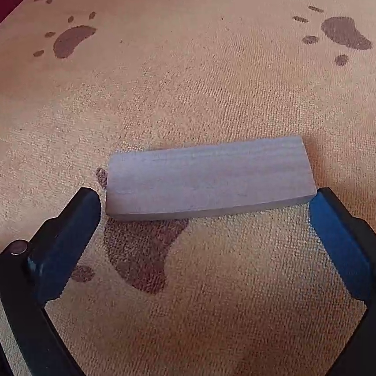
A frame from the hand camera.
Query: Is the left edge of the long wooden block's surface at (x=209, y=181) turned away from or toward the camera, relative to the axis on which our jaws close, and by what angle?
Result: away by 4°
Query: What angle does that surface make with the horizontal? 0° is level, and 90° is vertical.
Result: 2°
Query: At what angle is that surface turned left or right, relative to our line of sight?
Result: left by 3°
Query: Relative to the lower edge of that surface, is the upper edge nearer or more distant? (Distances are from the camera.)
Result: more distant
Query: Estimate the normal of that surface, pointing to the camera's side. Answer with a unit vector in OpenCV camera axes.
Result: [-0.12, -0.38, -0.92]
